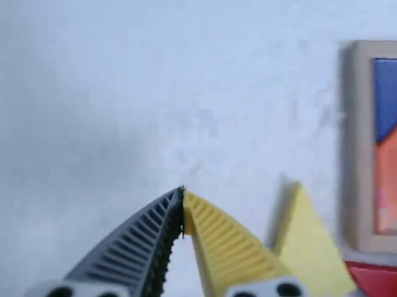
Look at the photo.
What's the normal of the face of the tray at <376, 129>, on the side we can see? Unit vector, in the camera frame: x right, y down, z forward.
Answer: [-0.08, -0.05, -1.00]
